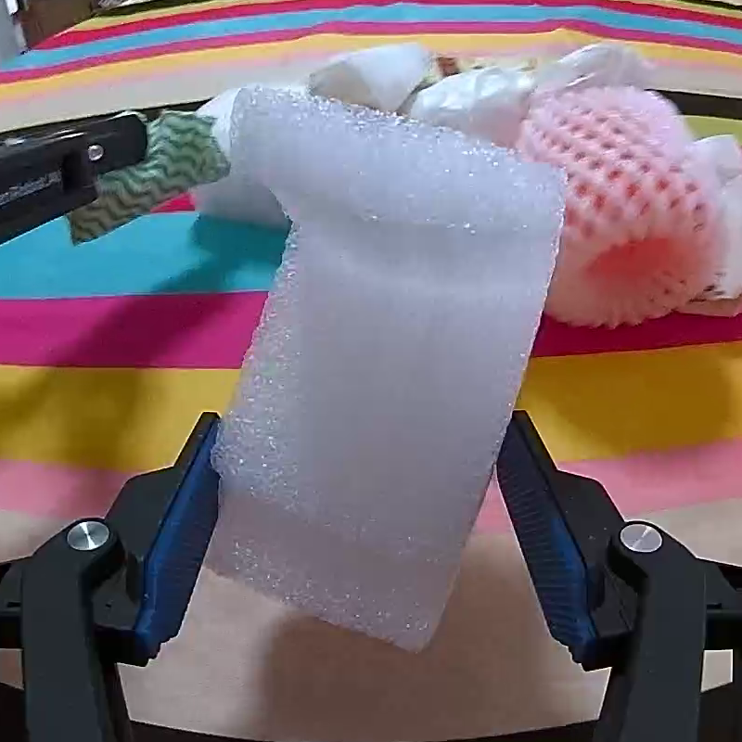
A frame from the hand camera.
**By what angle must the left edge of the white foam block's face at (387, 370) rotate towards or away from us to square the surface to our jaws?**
turn it 9 degrees towards us

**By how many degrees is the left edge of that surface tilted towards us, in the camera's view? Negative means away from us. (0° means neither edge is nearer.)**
-6

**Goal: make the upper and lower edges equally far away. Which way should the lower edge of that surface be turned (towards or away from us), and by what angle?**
turn it 1 degree towards us

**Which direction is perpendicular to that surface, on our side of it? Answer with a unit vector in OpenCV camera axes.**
x=-0.14, y=0.02, z=-0.99

